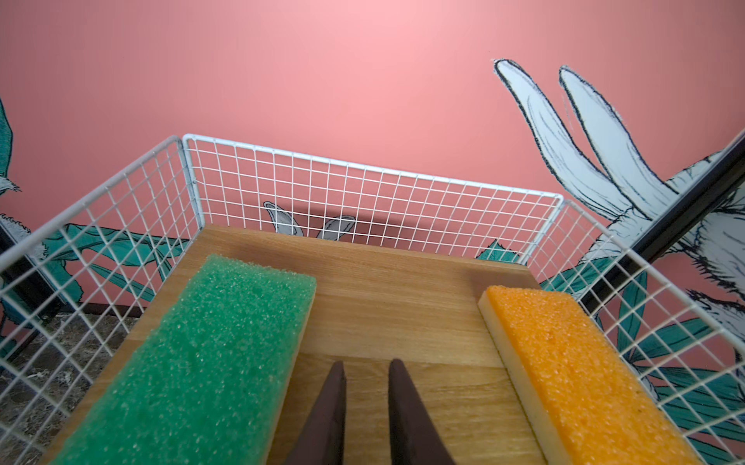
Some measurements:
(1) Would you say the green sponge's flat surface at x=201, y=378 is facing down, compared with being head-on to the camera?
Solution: no
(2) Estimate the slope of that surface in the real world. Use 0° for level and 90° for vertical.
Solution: 2°
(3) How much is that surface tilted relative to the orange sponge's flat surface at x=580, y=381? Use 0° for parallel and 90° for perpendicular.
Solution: 2°
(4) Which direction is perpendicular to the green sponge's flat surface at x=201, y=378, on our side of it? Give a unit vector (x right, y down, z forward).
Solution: (0.23, -0.77, -0.59)
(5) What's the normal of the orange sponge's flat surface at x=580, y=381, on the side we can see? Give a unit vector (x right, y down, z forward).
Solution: (0.20, -0.77, -0.60)
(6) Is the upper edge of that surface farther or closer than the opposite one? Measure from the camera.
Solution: farther
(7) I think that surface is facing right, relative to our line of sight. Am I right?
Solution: yes
